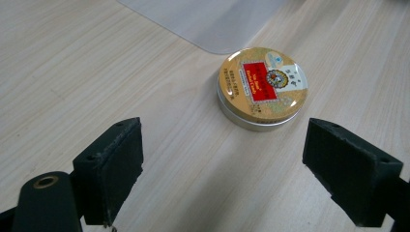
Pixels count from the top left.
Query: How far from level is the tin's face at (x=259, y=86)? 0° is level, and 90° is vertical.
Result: 1°.
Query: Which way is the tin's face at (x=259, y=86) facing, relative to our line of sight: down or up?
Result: Up.
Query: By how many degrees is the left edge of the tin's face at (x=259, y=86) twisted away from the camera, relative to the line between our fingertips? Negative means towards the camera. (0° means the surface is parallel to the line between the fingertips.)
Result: -2
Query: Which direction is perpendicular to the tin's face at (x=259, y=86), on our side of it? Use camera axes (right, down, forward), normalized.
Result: (0.03, -0.46, -0.88)
